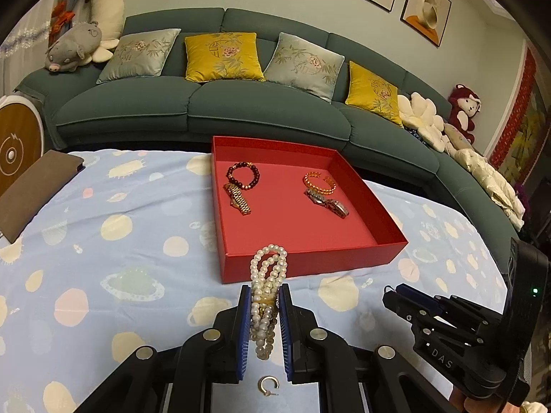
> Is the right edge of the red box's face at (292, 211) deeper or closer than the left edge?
Deeper
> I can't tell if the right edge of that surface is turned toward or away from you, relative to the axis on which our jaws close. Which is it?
Away from me
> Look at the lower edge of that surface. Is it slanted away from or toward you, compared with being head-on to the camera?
Toward me
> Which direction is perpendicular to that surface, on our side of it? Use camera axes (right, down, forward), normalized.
x=0.25, y=-0.73, z=-0.64
